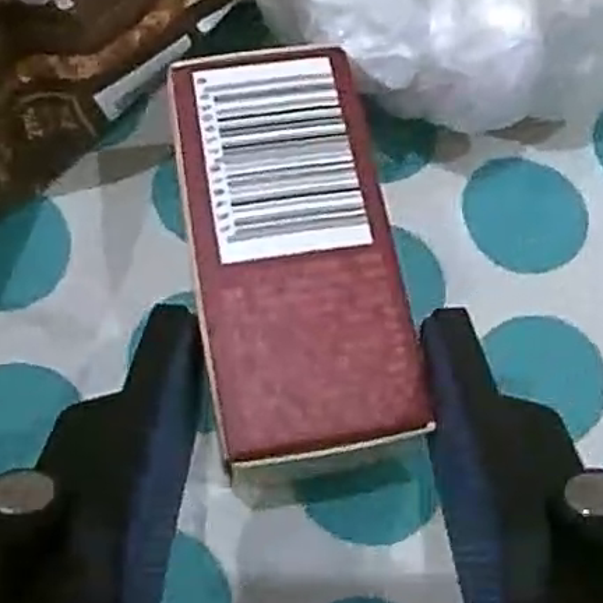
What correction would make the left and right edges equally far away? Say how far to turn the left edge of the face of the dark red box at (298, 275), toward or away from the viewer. Turn it 5 deg away from the viewer
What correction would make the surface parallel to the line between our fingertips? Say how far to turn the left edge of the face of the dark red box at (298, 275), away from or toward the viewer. Turn it 5 deg away from the viewer
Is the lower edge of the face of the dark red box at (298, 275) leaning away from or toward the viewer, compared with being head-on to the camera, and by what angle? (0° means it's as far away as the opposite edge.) 21 deg toward
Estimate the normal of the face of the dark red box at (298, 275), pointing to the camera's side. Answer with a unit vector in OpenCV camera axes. x=0.09, y=-0.33, z=-0.94
